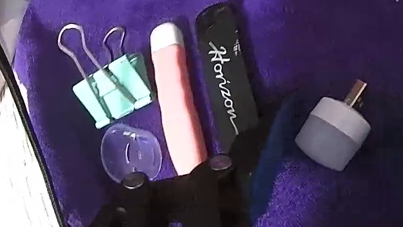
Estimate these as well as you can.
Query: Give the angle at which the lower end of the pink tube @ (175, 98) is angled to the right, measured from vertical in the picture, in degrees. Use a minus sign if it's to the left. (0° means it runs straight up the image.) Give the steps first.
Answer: Ends: lower (193, 172); upper (165, 23)
Result: 10
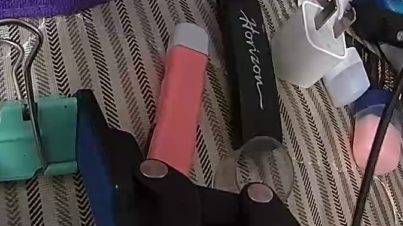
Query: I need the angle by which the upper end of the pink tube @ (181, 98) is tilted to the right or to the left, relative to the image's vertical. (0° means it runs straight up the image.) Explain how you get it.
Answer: Ends: upper (191, 23); lower (166, 171)
Result: right by 10 degrees
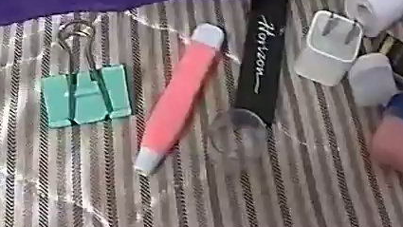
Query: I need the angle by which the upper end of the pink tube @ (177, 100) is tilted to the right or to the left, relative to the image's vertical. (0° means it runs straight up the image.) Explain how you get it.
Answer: Ends: upper (214, 25); lower (140, 174)
Result: right by 26 degrees
